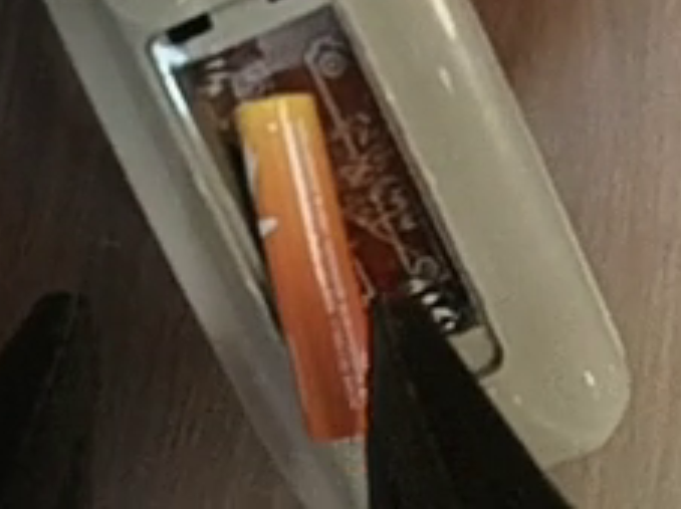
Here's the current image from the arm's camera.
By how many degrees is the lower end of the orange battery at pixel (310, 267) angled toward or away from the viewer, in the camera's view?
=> 14 degrees away.
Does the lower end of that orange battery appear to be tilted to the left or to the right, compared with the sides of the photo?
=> Right.
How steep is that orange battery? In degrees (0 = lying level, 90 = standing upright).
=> 12 degrees.
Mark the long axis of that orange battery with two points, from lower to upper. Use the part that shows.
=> (346, 437) and (273, 96)
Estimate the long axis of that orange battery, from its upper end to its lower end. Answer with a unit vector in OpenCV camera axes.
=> (0.20, 0.95, 0.23)
